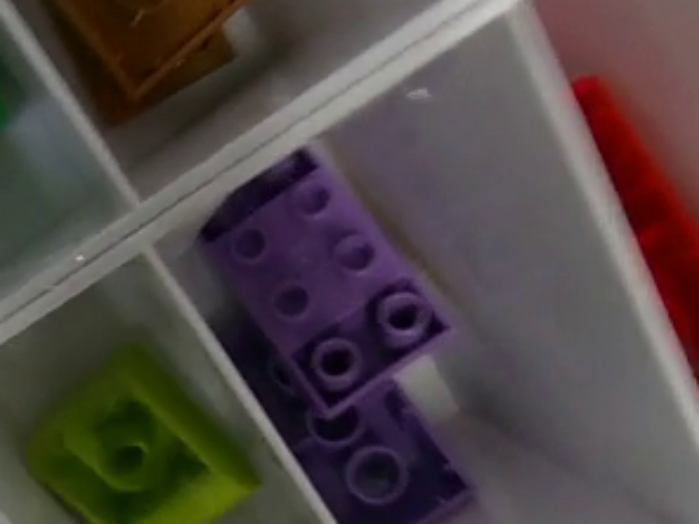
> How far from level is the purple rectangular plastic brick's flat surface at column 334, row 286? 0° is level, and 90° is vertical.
32°
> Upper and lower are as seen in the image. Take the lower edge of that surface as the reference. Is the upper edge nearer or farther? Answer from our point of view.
Farther
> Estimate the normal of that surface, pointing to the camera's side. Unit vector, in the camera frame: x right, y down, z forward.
x=-0.08, y=-0.32, z=-0.94
